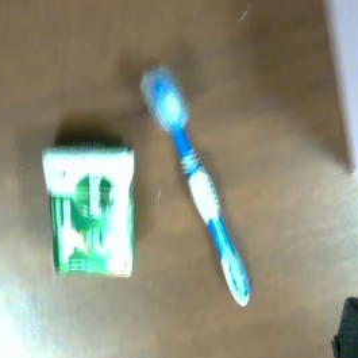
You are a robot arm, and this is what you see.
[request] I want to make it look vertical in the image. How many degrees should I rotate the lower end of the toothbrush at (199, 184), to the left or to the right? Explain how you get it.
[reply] Ends: lower (247, 304); upper (153, 69)
Result: Turn it 22° to the left
